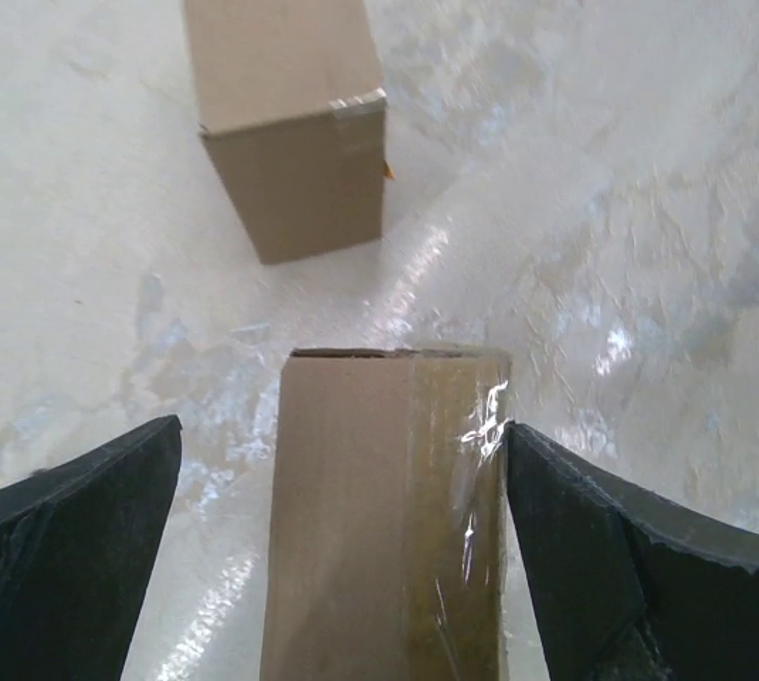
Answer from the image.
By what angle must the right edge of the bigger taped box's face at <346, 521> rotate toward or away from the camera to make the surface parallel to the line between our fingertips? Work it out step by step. Normal (right, down, forward): (-0.32, -0.20, -0.93)
Line between the fingertips: (1.00, 0.01, 0.03)
Result: Turn it away from the camera by 20°
